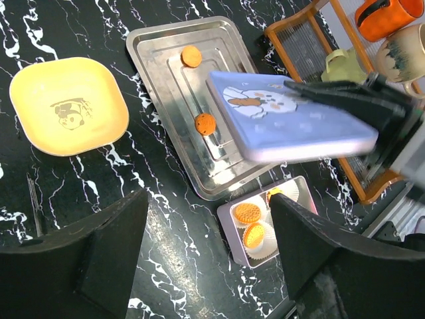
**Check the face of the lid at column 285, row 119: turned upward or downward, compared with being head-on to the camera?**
Upward.

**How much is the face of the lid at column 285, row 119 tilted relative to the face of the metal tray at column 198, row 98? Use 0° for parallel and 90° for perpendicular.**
48 deg.

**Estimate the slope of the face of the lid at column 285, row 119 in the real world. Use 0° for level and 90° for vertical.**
48 deg.

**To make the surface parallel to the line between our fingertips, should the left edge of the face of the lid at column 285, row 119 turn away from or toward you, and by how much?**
Turn it away from me by 1 deg.

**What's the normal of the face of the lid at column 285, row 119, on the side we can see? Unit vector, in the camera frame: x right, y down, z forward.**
(0.02, -0.82, -0.57)

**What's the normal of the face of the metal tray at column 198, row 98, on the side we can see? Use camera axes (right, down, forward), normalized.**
(0.42, -0.20, -0.88)

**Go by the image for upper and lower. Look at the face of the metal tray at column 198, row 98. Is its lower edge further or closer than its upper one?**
Closer.

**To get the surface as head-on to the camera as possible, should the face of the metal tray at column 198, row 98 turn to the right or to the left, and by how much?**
Turn it to the left by 24 deg.

